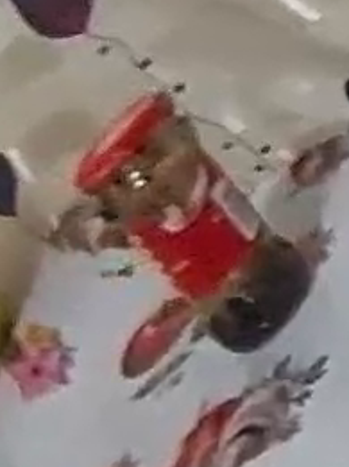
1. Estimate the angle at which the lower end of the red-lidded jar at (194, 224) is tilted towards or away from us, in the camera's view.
16° away.
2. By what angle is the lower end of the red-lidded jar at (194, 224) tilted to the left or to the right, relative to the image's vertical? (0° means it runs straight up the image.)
39° right.
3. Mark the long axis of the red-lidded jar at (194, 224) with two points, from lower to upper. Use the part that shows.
(280, 327) and (114, 118)
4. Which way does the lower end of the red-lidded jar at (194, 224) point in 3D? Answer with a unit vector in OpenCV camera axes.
[0.65, 0.71, 0.27]
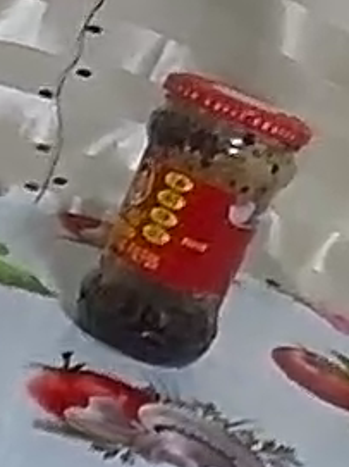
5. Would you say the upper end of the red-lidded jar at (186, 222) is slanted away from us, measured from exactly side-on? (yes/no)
No.
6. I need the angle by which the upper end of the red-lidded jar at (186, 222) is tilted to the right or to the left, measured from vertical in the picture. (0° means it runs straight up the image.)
24° right.
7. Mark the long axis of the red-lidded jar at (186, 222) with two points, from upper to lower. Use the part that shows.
(244, 91) and (128, 355)
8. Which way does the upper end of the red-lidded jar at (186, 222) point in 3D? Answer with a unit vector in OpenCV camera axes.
[0.37, -0.90, -0.24]
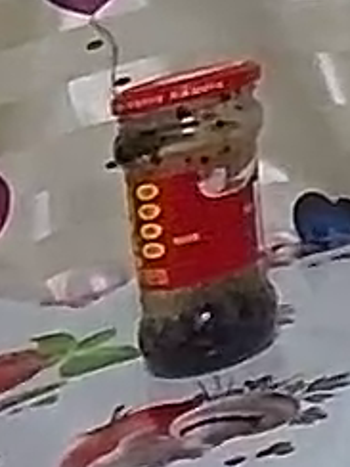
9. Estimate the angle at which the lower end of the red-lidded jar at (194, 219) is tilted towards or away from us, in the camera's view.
11° away.
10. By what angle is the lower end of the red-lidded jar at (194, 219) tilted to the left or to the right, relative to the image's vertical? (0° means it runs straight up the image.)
5° right.
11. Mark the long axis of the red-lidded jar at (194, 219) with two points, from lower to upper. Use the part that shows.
(212, 372) and (184, 68)
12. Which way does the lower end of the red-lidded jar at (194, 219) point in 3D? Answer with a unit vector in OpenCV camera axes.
[0.18, 0.97, 0.19]
